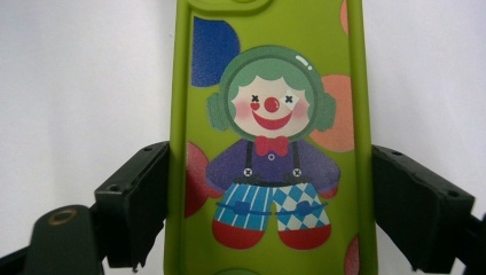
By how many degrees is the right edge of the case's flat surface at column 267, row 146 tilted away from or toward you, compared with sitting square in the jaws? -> 2° toward
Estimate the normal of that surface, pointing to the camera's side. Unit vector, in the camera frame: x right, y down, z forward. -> (-0.03, -0.14, -0.99)
